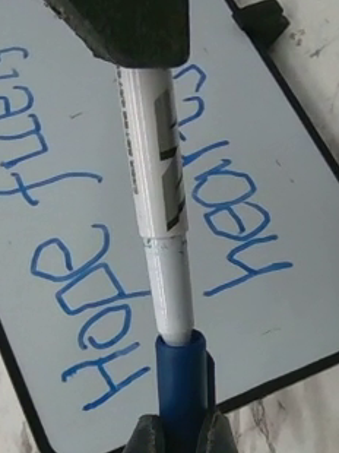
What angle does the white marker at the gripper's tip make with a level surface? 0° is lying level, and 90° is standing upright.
18 degrees.
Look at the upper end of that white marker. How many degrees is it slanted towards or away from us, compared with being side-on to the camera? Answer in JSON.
{"direction": "towards", "degrees": 14}
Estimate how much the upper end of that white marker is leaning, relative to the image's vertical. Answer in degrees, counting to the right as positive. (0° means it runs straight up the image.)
-7
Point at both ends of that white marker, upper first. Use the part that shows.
column 142, row 65 and column 177, row 346
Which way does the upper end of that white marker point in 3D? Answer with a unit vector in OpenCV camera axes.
x=-0.11, y=-0.96, z=-0.26
